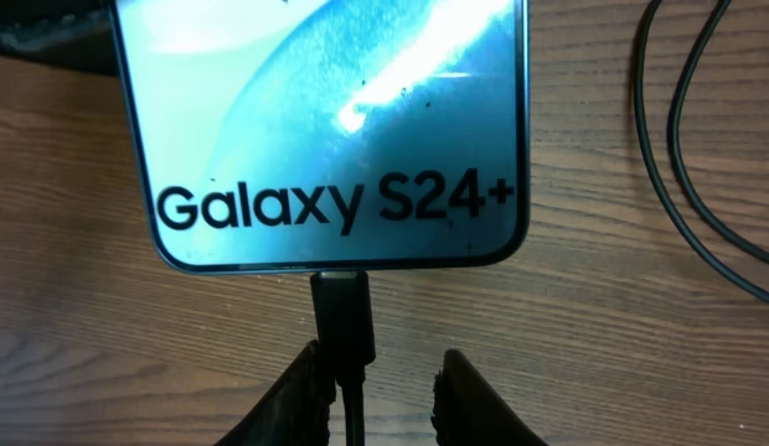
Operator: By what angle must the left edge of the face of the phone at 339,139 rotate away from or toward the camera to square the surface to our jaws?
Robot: turn it toward the camera by 4 deg
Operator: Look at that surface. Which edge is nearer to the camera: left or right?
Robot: the right edge
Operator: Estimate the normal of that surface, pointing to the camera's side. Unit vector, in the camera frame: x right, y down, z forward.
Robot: (-0.10, 0.21, -0.97)
